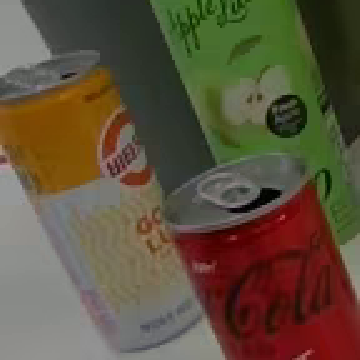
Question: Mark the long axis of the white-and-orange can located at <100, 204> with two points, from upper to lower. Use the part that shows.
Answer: <53, 57> and <146, 347>

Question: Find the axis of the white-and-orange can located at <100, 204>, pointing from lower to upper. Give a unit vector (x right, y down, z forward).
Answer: (-0.25, -0.92, -0.31)

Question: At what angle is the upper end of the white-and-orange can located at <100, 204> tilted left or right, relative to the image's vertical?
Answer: left by 18°

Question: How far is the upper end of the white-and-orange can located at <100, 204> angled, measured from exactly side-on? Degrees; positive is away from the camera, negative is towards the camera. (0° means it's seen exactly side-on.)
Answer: -18

